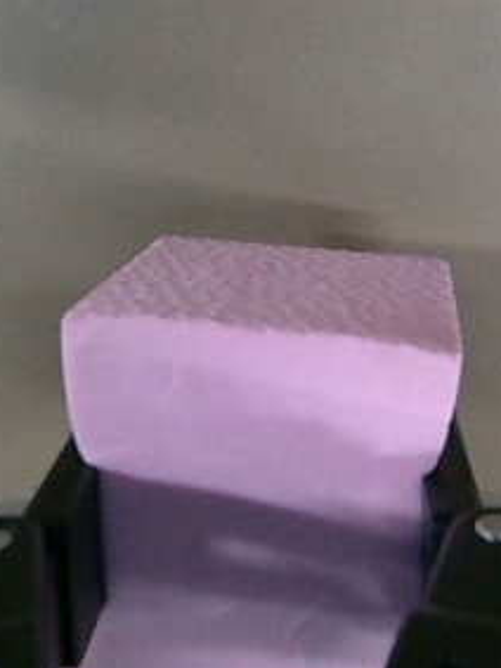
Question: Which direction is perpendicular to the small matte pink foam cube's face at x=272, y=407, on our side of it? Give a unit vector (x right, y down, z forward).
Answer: x=-0.16, y=0.37, z=-0.92

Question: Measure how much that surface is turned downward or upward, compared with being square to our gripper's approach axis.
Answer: Downward by 2°

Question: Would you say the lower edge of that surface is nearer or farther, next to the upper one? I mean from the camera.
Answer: Farther

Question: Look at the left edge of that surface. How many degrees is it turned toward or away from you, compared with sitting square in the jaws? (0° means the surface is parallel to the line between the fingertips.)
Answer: Away from me by 5°

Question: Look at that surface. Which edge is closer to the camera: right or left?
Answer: The right edge

